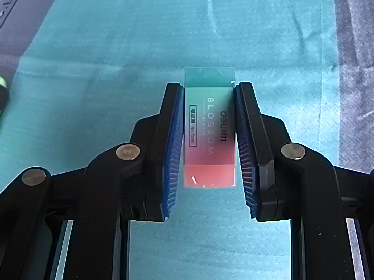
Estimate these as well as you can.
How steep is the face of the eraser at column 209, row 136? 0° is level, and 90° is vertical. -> 31°.
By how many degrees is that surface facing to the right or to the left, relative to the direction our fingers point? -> 3° right.
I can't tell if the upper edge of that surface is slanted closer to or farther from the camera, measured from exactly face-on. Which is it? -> Closer.
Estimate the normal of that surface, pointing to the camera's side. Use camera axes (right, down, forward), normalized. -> [-0.01, 0.20, -0.98]
